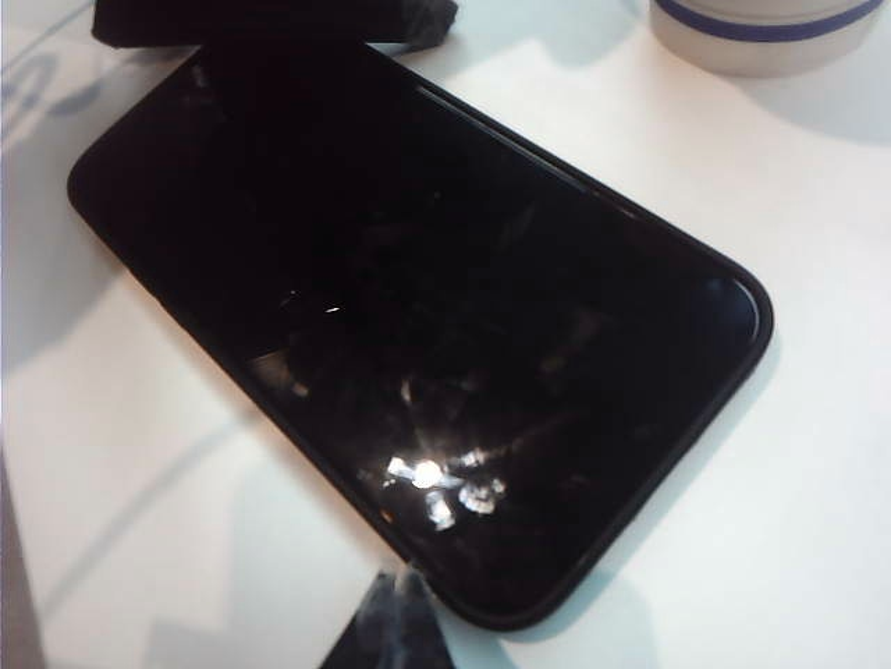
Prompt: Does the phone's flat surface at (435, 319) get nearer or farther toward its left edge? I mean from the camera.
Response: Farther

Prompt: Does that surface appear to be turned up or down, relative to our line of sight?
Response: Up

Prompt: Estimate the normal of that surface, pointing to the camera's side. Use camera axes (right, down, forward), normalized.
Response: [-0.24, -0.39, -0.89]

